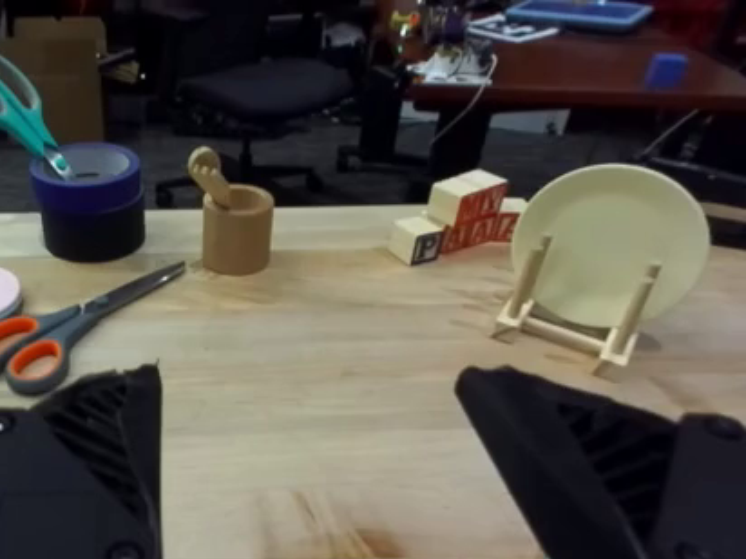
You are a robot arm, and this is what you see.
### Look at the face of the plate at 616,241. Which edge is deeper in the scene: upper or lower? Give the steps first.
Normal (right, down, forward): [-0.37, 0.33, -0.87]
Result: lower

